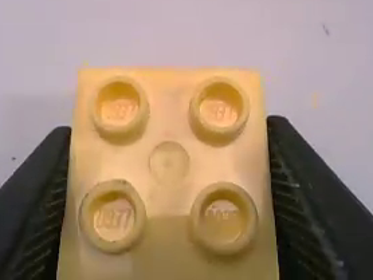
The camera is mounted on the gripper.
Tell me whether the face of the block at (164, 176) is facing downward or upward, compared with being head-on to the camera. Up.
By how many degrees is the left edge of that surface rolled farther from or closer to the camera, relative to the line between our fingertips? Farther by 2°.
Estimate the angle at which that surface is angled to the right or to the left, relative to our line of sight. Left by 2°.
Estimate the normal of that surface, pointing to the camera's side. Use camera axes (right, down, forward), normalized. x=0.00, y=-0.21, z=-0.98
